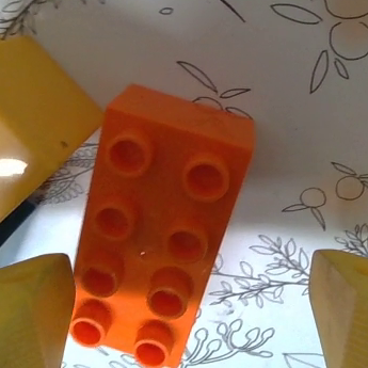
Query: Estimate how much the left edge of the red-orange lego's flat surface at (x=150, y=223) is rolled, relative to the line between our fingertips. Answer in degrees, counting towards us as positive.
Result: -8
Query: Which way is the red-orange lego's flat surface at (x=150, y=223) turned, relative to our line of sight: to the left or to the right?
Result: left
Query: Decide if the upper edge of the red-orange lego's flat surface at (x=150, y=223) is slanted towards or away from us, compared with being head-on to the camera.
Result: towards
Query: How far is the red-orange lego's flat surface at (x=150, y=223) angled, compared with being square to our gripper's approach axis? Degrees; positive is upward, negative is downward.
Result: 5
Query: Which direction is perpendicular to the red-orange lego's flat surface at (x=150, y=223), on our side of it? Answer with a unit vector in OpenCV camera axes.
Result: [-0.14, 0.49, -0.86]
